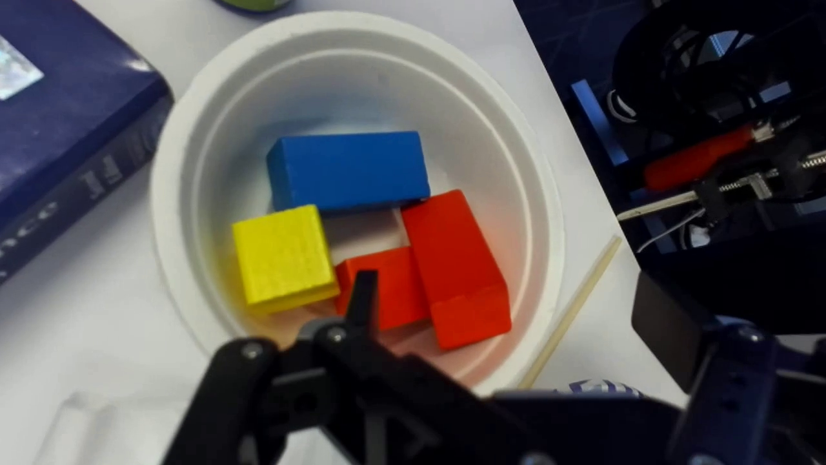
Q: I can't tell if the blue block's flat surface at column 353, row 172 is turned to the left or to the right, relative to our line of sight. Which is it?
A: To the right.
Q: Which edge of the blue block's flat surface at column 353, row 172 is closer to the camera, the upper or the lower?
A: The lower edge.
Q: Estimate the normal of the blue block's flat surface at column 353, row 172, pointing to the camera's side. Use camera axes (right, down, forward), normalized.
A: (0.42, -0.21, -0.88)
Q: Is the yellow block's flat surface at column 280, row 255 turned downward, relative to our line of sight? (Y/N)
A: N
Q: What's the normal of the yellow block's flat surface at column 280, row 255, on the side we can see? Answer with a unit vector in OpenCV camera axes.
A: (0.18, -0.23, -0.96)
